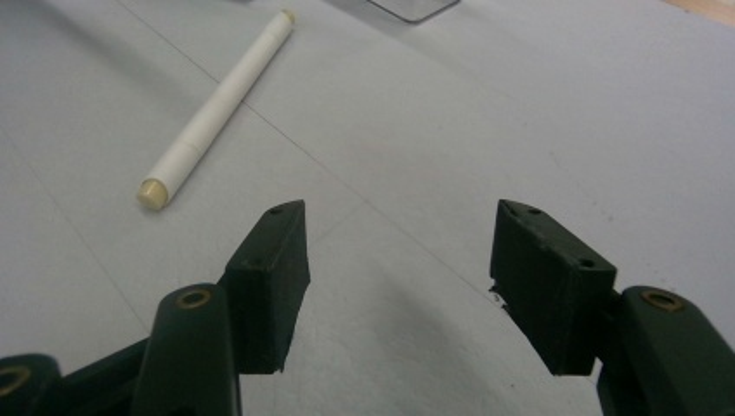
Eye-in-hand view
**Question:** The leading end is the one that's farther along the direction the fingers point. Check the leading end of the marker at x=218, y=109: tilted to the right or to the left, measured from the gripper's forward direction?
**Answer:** right

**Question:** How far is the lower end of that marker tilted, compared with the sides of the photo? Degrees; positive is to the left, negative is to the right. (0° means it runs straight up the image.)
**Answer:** 37

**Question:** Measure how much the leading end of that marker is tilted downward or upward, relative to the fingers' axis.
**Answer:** up by 36 degrees

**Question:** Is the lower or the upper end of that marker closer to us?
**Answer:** lower

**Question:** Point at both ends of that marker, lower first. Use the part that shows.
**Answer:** x=144, y=208 and x=290, y=13

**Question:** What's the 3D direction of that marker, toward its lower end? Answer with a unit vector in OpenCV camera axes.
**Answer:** (-0.25, 0.78, -0.57)

